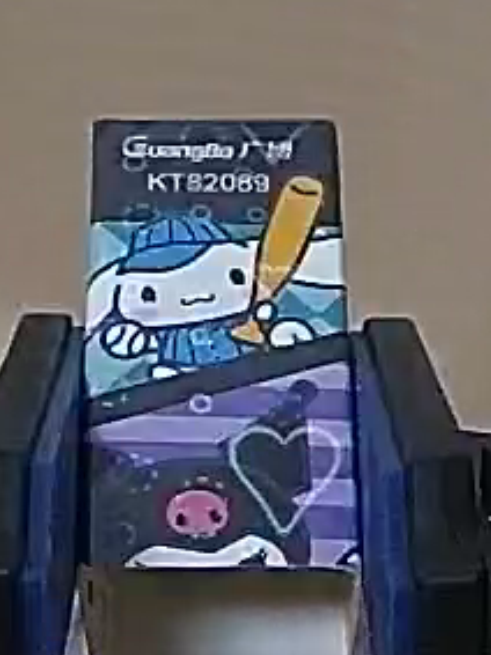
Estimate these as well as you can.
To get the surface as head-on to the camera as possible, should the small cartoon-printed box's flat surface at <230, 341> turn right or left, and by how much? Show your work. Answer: Normal (right, down, forward): [-0.01, -0.57, -0.82]
Result: turn it 1° right
